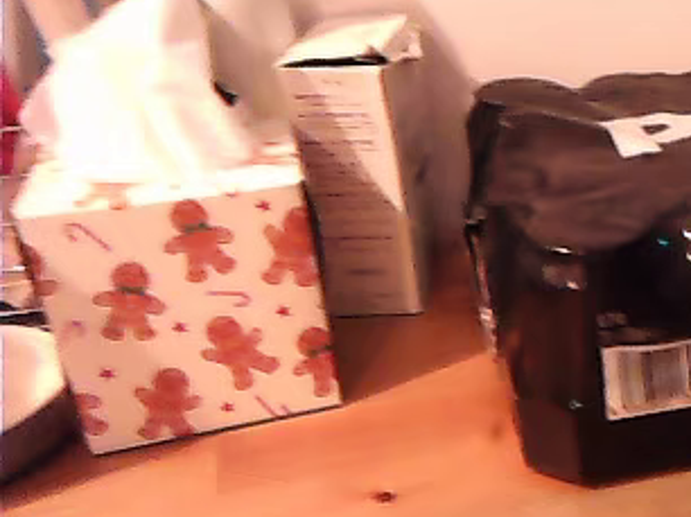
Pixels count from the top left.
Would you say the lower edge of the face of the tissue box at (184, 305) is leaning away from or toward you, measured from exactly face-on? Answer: away from me
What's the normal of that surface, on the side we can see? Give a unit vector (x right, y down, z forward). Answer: [0.08, 0.41, -0.91]
